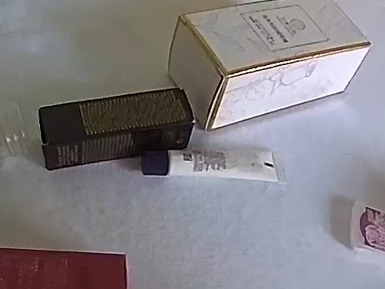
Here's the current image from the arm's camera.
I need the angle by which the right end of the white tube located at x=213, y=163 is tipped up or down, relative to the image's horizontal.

Down by 2°

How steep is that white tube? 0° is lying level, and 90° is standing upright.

4°

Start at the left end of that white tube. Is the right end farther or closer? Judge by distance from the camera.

Farther

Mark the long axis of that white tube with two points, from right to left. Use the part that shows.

x=284, y=166 and x=141, y=162

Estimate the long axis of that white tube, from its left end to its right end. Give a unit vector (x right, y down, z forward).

[0.95, 0.03, 0.31]

